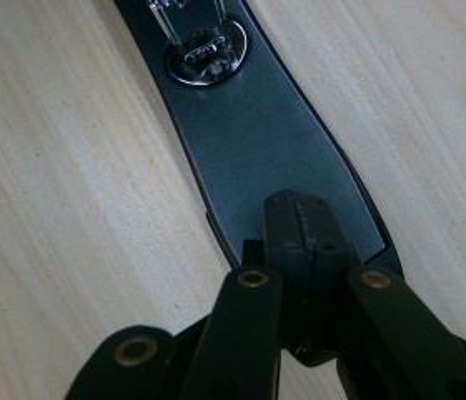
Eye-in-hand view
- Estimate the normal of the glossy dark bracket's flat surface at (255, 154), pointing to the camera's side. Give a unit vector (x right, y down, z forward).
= x=-0.14, y=-0.07, z=-0.99
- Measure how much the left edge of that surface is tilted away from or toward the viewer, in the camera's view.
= 5 degrees away
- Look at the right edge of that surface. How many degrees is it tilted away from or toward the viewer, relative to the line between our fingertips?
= 4 degrees toward
